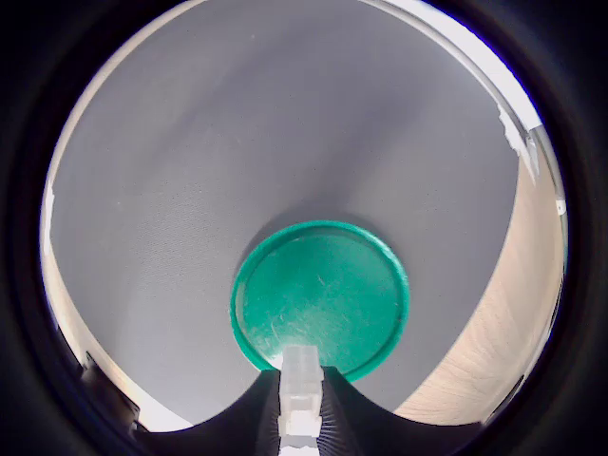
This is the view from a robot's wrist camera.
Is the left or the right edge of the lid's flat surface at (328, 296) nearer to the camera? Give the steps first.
Normal (right, down, forward): x=0.08, y=-0.02, z=-1.00
Result: the left edge

